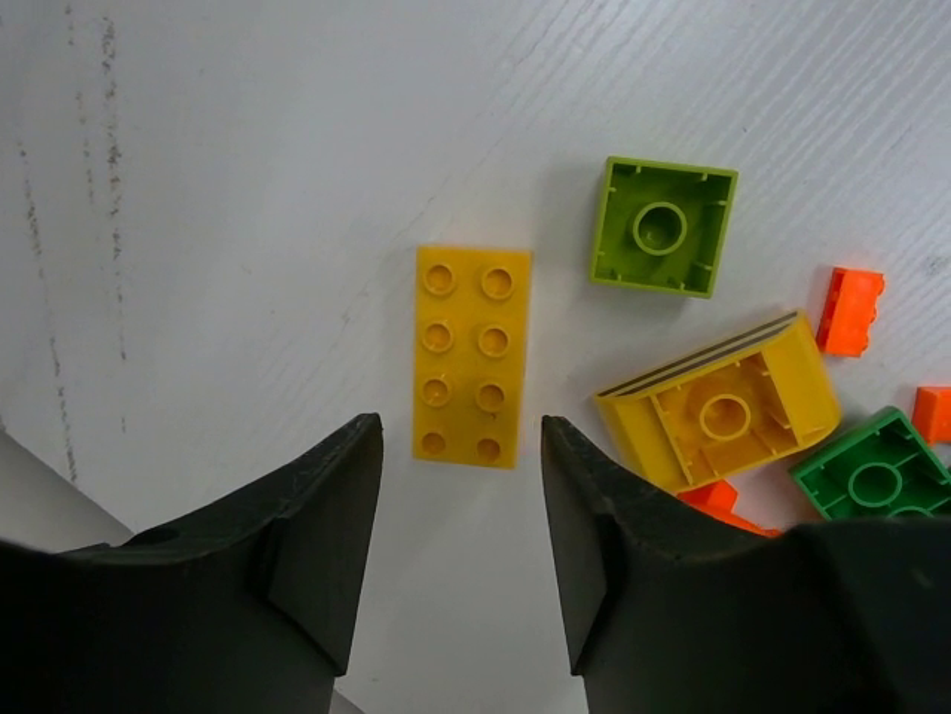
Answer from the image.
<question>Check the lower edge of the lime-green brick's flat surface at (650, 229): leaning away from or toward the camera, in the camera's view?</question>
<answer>away</answer>
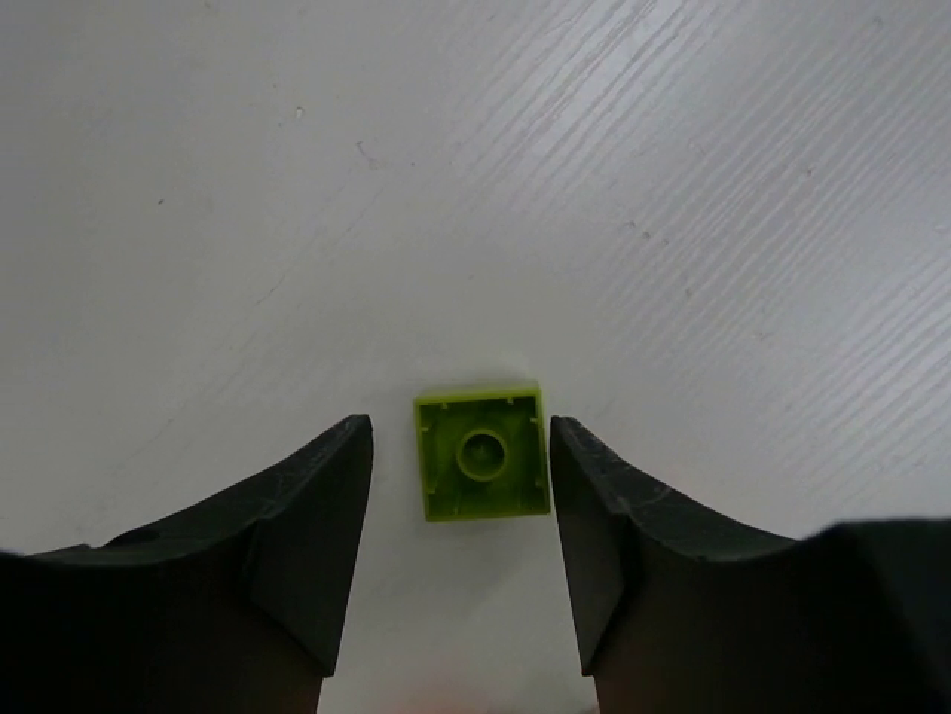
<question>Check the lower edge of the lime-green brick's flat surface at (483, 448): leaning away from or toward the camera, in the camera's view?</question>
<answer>away</answer>
